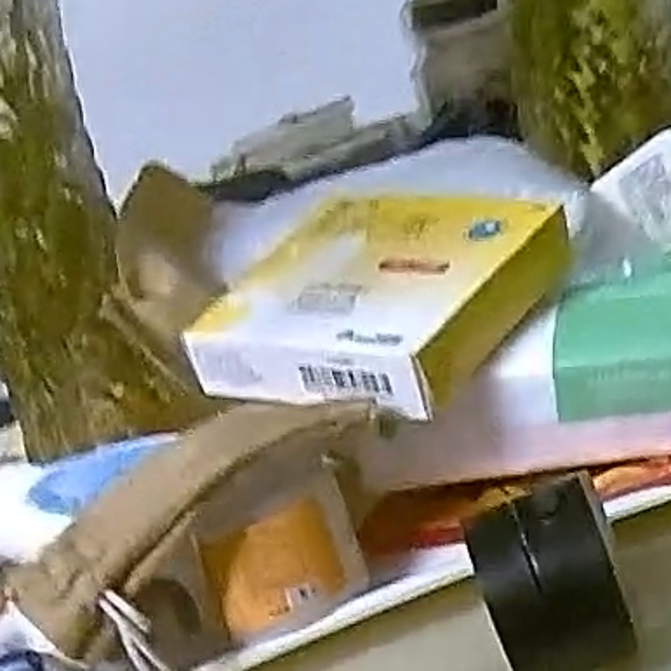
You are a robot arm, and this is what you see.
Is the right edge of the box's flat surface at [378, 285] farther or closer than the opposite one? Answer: closer
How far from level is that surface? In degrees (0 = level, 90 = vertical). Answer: 10°
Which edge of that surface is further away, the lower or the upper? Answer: the upper edge
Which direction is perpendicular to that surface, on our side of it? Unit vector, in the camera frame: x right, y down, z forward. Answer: x=-0.31, y=-0.81, z=-0.50
